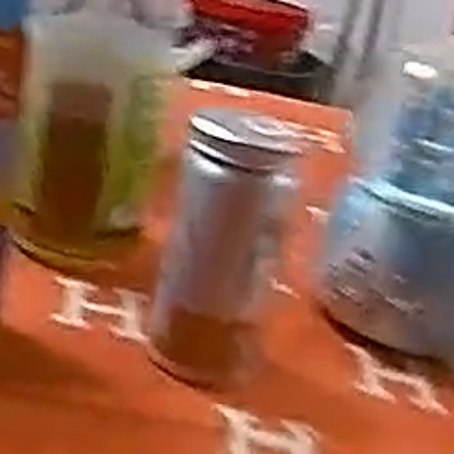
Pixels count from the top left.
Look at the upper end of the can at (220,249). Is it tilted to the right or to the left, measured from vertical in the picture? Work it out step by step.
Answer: Ends: upper (253,116); lower (184,382)
Result: To the right
